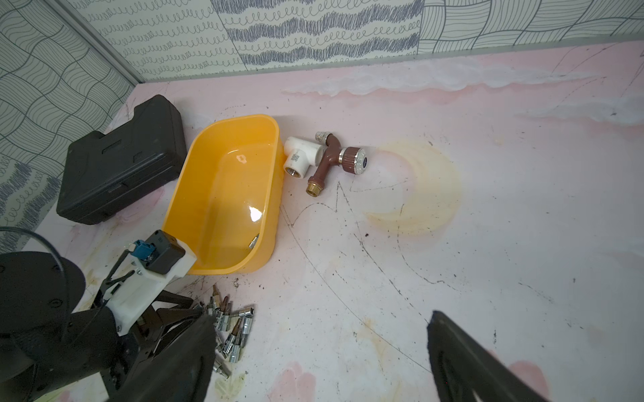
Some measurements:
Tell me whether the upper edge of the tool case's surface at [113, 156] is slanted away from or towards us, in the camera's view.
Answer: Away from us.
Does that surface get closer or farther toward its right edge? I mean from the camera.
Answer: Closer.
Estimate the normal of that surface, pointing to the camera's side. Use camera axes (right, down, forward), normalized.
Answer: x=-0.21, y=-0.43, z=-0.88
